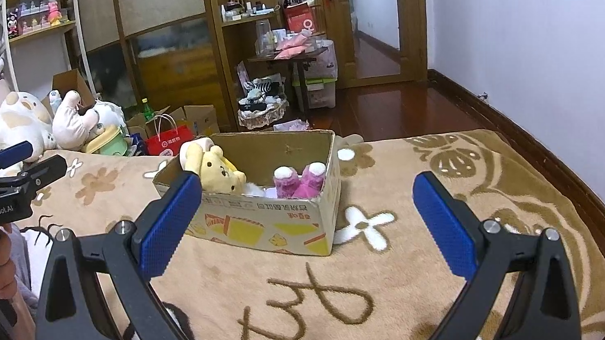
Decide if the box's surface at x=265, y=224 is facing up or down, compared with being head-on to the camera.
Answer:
down
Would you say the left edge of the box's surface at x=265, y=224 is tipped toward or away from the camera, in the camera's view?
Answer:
away
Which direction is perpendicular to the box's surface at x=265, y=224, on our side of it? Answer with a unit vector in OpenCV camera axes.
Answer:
(-0.20, 0.62, -0.76)
